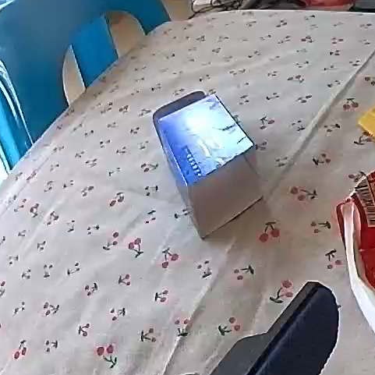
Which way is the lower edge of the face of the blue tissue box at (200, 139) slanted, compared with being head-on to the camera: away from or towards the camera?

Towards.

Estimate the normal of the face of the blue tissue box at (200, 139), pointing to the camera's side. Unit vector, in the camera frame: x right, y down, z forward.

x=-0.35, y=-0.74, z=-0.57

